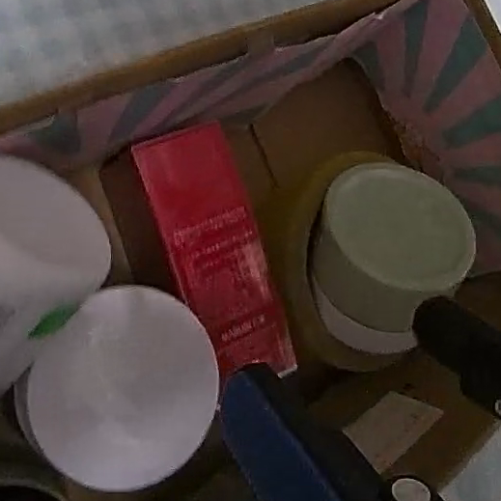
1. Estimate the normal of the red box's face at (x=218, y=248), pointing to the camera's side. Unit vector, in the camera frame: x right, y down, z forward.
(0.49, -0.09, -0.87)
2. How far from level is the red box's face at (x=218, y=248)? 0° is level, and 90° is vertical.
1°
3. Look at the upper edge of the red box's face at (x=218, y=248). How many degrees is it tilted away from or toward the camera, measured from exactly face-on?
6° away from the camera
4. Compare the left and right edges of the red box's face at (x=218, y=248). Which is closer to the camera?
The left edge
